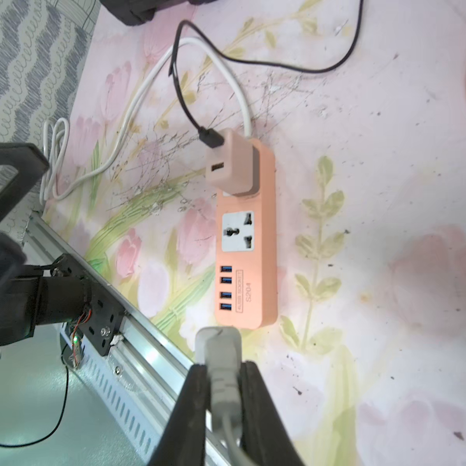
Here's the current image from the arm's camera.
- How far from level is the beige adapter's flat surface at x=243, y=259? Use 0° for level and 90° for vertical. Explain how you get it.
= Normal (right, down, forward): [-0.53, -0.13, -0.84]
Up: [-0.53, -0.13, -0.84]
Result: 0°
